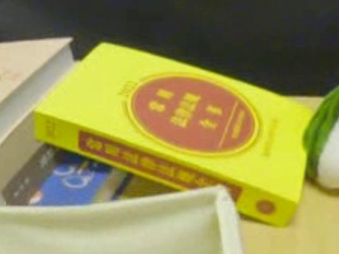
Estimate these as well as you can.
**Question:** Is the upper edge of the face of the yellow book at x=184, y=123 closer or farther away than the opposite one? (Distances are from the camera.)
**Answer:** Farther away.

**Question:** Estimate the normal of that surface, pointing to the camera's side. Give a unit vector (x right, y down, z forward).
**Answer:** (0.17, -0.75, -0.64)

